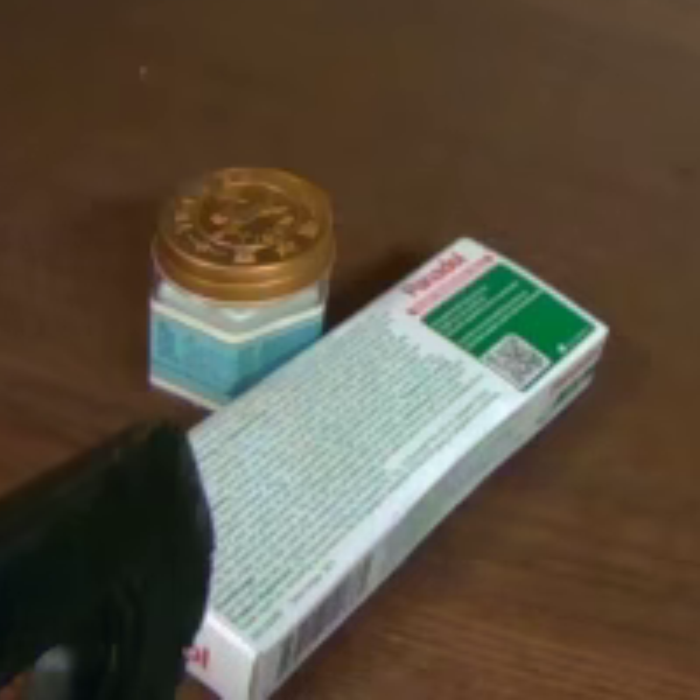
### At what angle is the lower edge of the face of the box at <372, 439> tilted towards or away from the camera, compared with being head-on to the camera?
39 degrees towards the camera

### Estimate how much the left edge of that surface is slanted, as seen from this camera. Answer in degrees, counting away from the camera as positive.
-7

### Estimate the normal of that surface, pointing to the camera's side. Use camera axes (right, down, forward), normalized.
(0.09, -0.68, -0.73)

